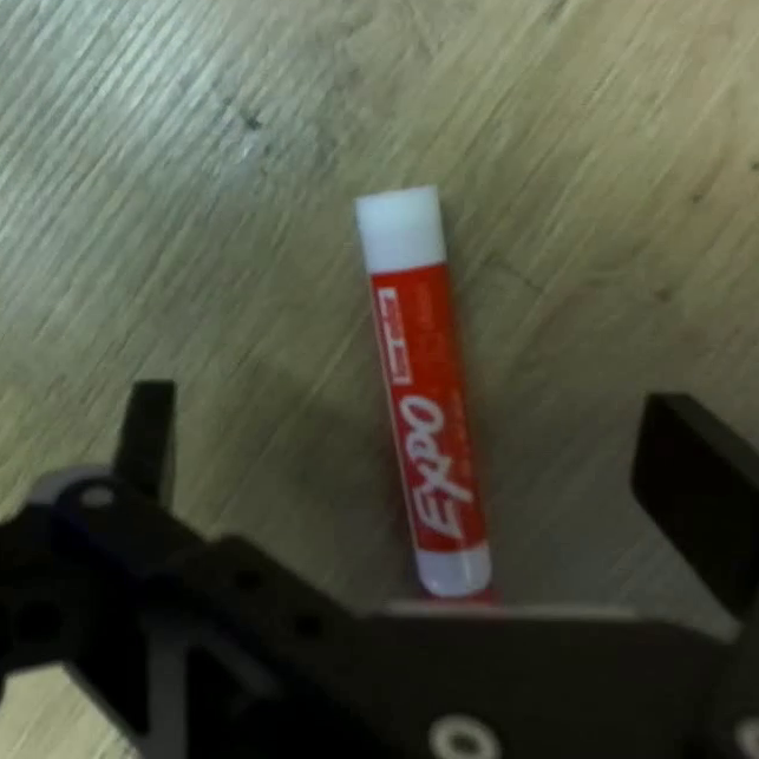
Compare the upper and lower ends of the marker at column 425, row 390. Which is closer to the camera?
The upper end.
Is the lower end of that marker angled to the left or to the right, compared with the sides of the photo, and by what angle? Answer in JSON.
{"direction": "right", "degrees": 9}
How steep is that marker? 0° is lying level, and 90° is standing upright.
0°.
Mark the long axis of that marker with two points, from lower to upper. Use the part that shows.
column 458, row 598 and column 394, row 190
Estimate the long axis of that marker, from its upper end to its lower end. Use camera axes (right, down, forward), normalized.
[0.15, 0.97, 0.19]
